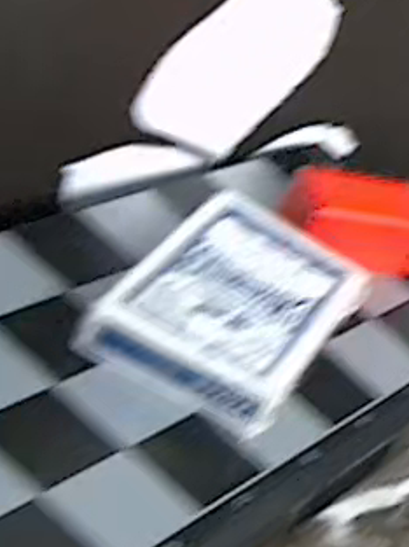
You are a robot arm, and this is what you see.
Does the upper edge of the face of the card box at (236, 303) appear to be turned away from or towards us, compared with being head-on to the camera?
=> Away.
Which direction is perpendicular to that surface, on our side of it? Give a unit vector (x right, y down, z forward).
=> (0.33, -0.72, -0.61)
